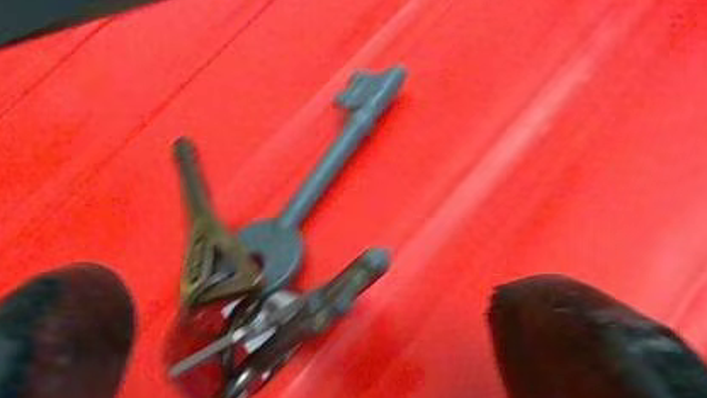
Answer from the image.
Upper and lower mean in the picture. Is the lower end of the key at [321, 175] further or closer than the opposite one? Closer.
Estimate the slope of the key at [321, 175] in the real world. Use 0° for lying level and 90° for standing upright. 2 degrees.
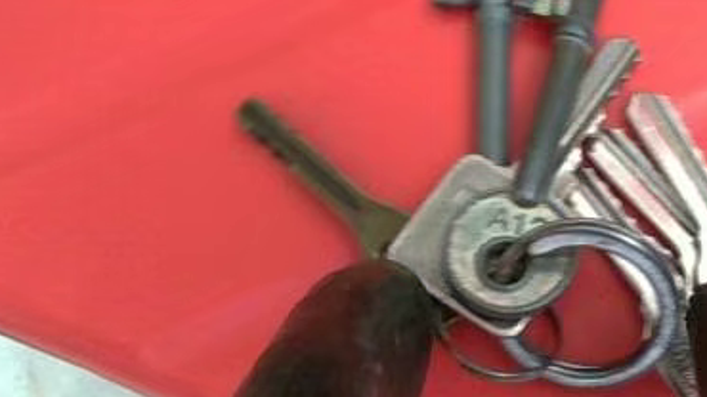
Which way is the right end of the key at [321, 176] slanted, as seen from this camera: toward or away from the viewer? Toward.
